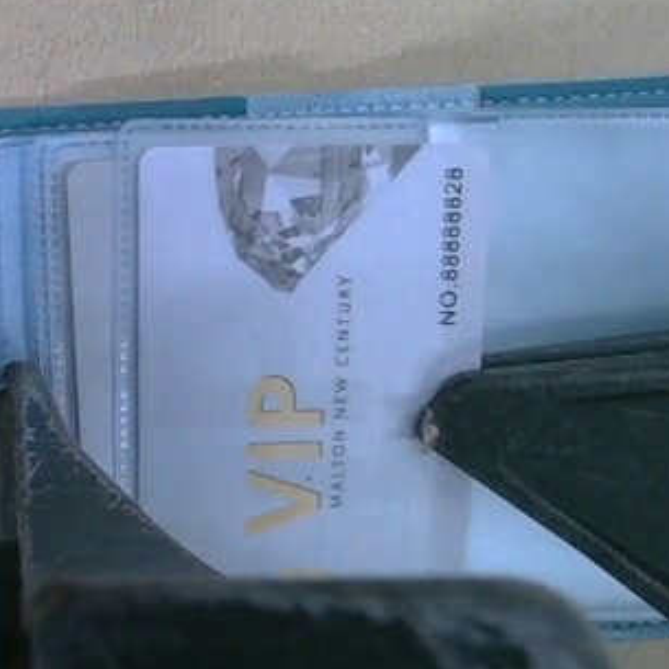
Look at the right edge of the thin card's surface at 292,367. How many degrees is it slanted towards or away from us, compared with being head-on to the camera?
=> away by 17 degrees
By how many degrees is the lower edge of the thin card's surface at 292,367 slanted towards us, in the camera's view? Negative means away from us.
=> -20
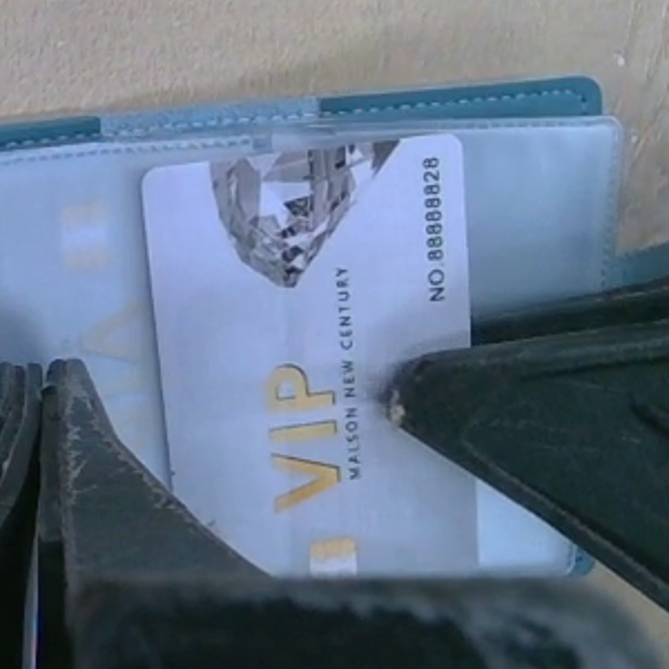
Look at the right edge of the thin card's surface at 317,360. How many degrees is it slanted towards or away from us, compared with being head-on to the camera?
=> away by 24 degrees
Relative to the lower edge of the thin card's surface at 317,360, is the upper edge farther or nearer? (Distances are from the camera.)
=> nearer
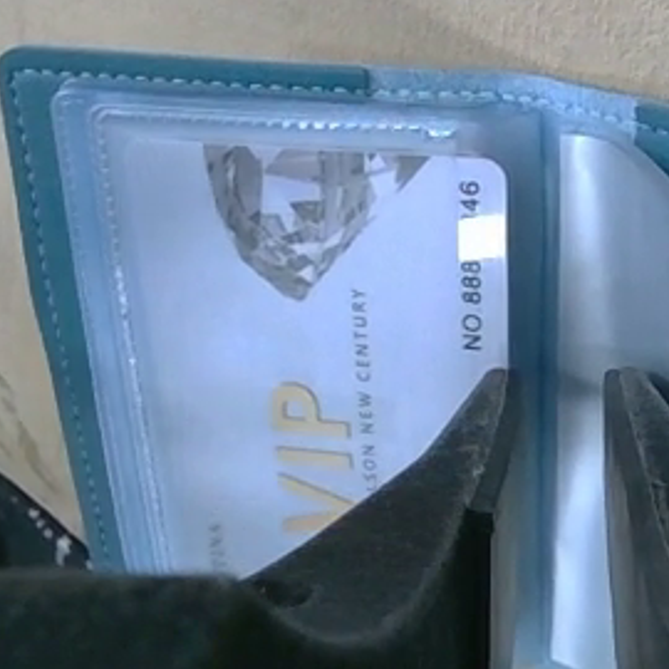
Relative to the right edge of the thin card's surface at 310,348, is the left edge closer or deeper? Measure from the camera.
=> deeper
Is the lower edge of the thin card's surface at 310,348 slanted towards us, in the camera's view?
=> no
